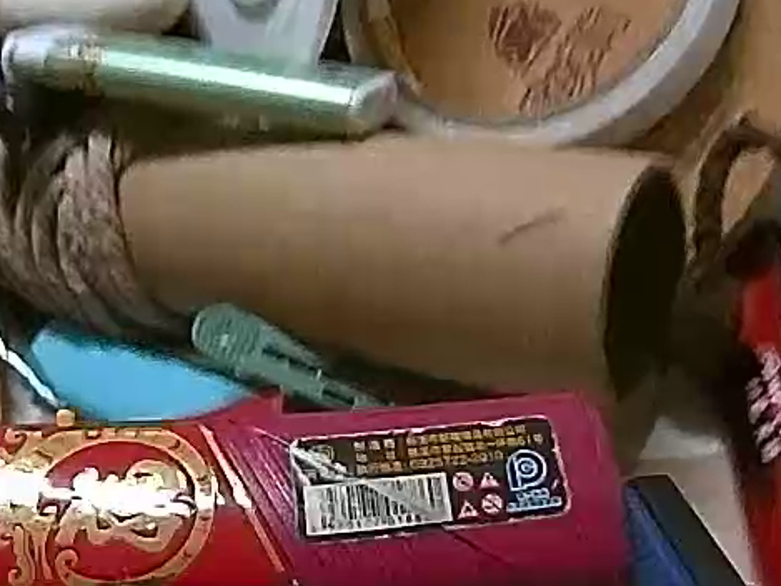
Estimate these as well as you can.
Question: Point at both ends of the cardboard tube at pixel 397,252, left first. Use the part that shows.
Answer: 116,211 and 678,293

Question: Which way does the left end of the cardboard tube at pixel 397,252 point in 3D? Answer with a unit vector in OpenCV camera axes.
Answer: x=-0.83, y=-0.15, z=0.54

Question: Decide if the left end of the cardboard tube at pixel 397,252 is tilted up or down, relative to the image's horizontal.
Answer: Up

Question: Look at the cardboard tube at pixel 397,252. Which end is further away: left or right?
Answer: Left

